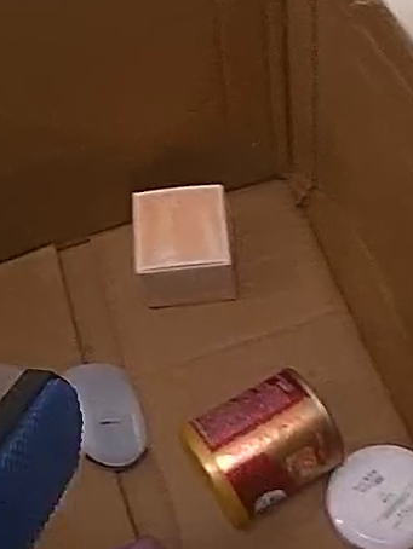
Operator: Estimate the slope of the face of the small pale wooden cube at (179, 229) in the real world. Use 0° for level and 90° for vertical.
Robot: 5 deg
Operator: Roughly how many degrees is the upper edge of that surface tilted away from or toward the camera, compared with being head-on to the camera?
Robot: away by 30 deg
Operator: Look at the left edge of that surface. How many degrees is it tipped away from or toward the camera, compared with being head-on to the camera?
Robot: away by 9 deg
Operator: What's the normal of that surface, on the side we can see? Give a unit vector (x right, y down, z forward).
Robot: x=-0.11, y=-0.44, z=-0.89
